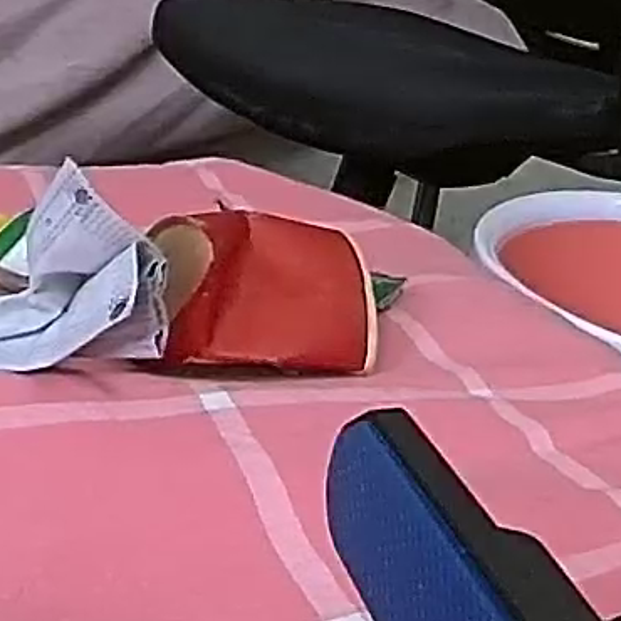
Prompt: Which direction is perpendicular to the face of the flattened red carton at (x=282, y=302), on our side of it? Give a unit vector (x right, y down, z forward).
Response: [0.48, -0.55, -0.68]

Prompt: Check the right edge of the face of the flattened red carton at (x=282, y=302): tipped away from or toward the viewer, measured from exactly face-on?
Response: away

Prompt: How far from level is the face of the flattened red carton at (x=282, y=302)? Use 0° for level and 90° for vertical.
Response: 31 deg

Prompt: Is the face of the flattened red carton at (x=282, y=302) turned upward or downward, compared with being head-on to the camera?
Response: up

